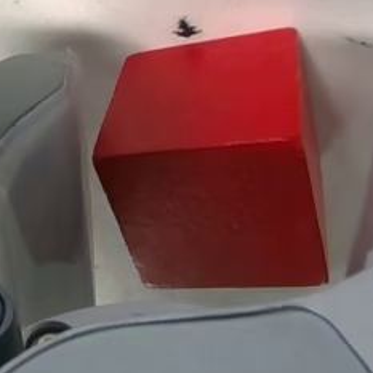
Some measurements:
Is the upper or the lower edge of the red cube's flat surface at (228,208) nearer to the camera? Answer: Upper.
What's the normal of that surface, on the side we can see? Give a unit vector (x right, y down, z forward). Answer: [-0.11, 0.59, -0.80]
